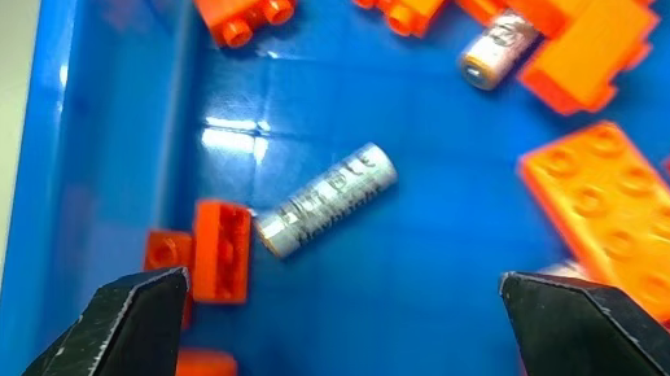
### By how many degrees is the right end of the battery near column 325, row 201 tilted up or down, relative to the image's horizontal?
35 deg up

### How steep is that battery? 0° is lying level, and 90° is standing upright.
1 deg

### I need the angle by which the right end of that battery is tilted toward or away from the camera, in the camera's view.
4 deg away

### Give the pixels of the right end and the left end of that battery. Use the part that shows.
column 388, row 158 and column 264, row 244

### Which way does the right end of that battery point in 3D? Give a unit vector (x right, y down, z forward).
x=0.82, y=-0.57, z=0.10

